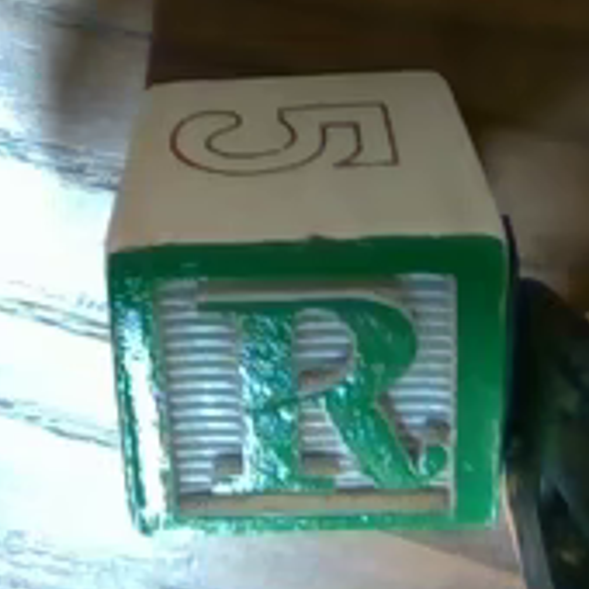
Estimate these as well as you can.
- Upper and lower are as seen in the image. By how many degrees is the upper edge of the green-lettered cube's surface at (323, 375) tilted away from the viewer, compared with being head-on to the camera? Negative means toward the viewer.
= -35
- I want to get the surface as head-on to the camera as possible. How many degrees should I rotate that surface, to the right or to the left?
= Turn it 3° left
